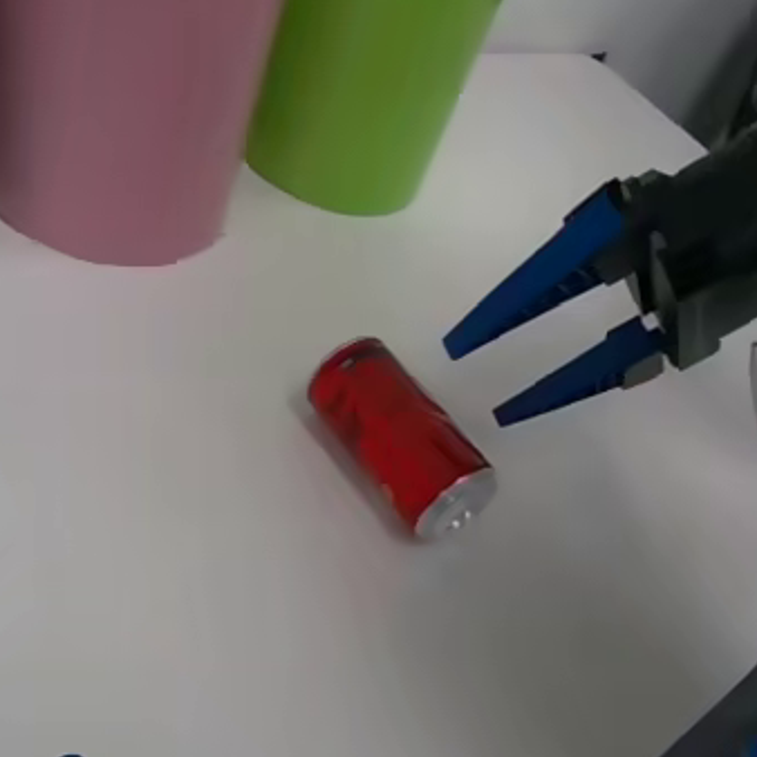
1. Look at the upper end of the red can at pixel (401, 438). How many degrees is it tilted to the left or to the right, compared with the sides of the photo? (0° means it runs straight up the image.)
Left by 39 degrees.
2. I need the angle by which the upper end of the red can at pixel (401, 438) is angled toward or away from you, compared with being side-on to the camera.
Away by 24 degrees.
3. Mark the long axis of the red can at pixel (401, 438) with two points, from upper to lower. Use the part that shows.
(332, 353) and (468, 521)
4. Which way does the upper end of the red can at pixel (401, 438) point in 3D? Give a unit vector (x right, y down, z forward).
x=-0.57, y=-0.68, z=0.46
